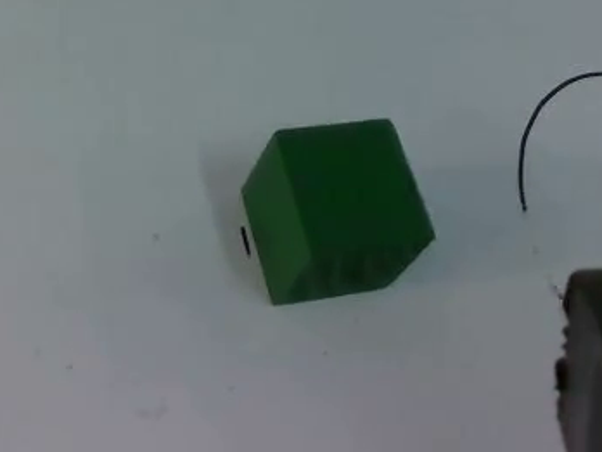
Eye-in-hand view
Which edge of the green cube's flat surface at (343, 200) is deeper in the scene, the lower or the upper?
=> Upper
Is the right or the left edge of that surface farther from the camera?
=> Right
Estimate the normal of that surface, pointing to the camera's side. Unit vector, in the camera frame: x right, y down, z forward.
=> [0.26, -0.40, -0.88]
